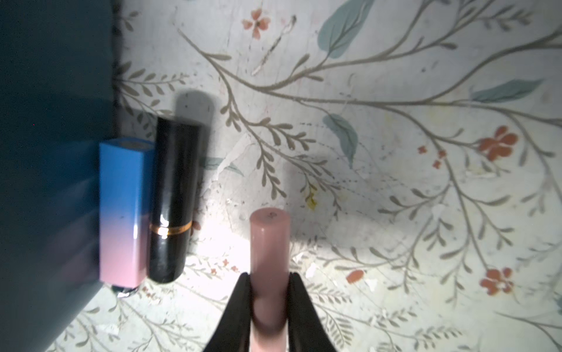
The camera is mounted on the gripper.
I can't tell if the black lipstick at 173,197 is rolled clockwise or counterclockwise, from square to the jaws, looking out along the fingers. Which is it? clockwise
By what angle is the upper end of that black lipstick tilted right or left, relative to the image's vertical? 6° right
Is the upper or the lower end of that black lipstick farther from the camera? the lower end
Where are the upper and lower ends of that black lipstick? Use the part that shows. 181,120 and 163,284
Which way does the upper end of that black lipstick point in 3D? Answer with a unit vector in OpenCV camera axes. x=0.24, y=-0.94, z=-0.25
